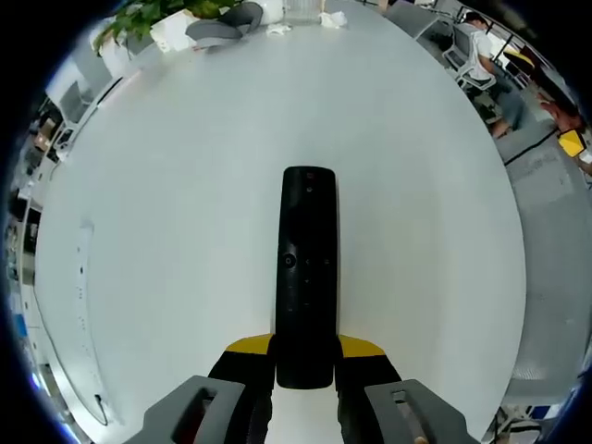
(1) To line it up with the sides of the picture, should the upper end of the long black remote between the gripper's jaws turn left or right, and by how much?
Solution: Turn it left by 1 deg.
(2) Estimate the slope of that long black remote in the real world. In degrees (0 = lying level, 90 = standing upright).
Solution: 3 deg.
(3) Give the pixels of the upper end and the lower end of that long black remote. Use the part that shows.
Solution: column 306, row 166 and column 303, row 388
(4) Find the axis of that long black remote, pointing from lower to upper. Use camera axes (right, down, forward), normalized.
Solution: x=0.03, y=-0.95, z=0.32
